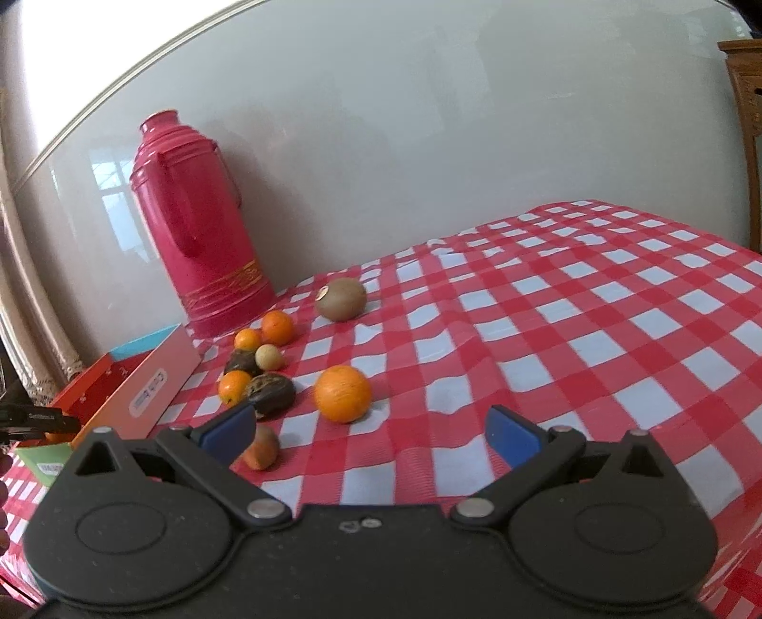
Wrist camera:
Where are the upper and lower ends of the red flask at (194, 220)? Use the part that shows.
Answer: (160, 111) and (239, 327)
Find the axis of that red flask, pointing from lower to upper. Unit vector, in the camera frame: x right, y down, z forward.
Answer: (-0.27, -0.88, -0.38)
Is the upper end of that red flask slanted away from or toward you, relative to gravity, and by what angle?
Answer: toward by 1 deg
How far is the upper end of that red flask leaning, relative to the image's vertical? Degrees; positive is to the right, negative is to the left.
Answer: -20
